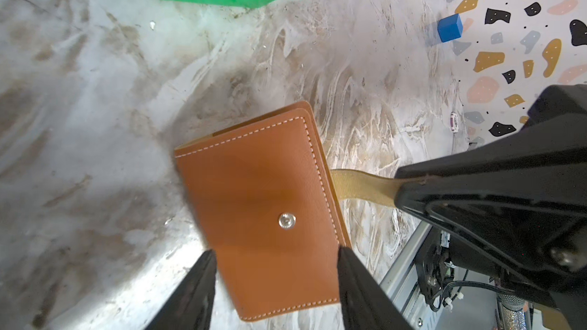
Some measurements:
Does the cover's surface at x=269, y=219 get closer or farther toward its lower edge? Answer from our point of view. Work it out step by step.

Normal (right, down, forward): x=-0.04, y=0.36, z=-0.93
Result: farther

